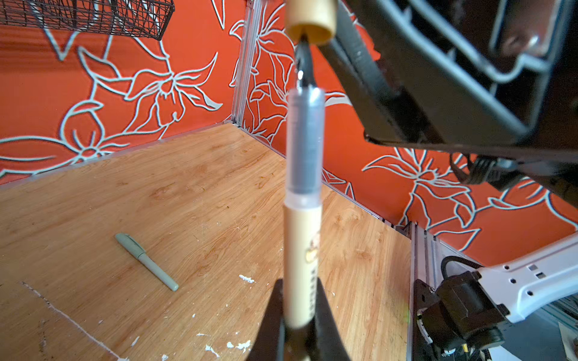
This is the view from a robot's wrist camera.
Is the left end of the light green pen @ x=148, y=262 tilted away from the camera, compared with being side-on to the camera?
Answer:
yep
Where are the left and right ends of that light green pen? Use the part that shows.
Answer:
x=118, y=233 and x=177, y=290
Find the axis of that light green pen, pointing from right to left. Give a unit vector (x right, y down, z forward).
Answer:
x=-0.82, y=-0.53, z=0.21
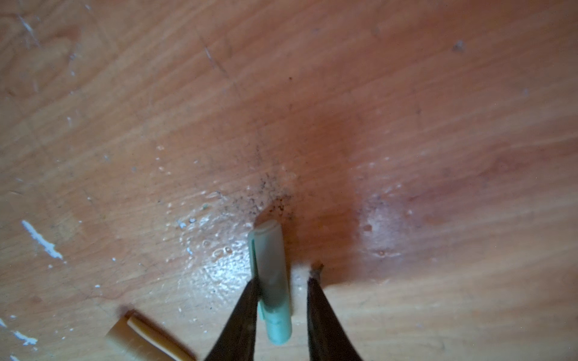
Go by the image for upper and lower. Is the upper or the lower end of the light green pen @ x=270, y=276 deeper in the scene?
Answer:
lower
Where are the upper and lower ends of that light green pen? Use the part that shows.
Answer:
x=260, y=222 and x=282, y=344
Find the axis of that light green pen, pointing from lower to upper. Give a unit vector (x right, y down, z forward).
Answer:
x=-0.15, y=-0.96, z=-0.23
